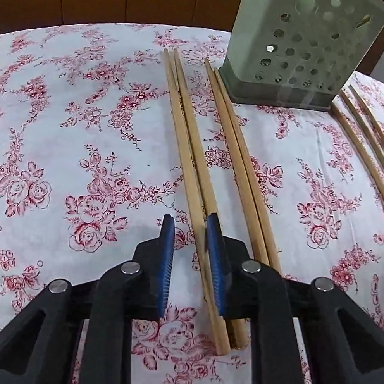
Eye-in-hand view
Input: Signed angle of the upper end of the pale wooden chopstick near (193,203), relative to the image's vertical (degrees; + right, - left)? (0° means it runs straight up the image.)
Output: -10
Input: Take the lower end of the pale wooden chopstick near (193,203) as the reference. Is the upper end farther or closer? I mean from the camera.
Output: Farther.
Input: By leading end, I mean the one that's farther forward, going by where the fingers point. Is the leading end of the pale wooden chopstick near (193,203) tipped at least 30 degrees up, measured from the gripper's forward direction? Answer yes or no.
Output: Yes.
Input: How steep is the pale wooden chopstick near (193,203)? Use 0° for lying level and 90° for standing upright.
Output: 0 degrees.
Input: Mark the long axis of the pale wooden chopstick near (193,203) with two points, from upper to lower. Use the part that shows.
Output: (166,49) and (222,355)
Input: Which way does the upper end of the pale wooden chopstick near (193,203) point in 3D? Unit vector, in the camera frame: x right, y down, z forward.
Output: [-0.16, -0.88, 0.45]
